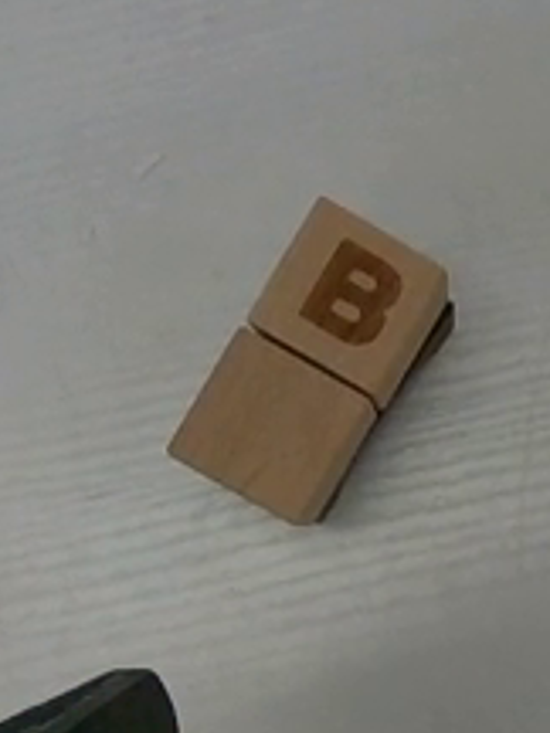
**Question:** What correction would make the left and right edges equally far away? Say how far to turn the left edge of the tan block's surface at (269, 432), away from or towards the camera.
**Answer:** Turn it 7° towards the camera

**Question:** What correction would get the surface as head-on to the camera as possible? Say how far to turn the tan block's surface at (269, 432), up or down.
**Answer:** Turn it 6° down

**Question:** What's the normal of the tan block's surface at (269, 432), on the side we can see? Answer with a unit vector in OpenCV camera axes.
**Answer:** (-0.12, -0.14, -0.98)

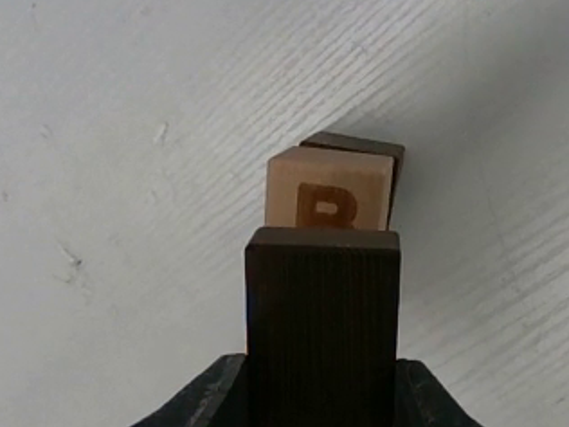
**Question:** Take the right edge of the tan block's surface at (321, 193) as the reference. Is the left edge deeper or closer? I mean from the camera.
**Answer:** Deeper

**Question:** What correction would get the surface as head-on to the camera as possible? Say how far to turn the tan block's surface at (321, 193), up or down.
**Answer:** Turn it 8° up

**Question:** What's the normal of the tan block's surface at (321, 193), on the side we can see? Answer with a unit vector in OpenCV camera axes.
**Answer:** (-0.20, 0.16, -0.97)

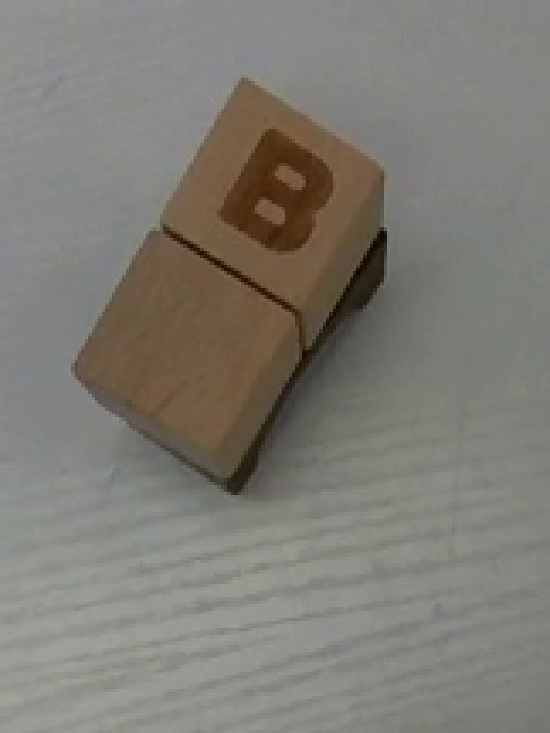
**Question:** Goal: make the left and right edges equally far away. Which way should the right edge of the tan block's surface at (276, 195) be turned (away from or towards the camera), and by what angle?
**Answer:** Turn it 3° away from the camera

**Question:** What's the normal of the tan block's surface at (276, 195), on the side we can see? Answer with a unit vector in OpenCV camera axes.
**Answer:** (-0.05, -0.25, -0.97)

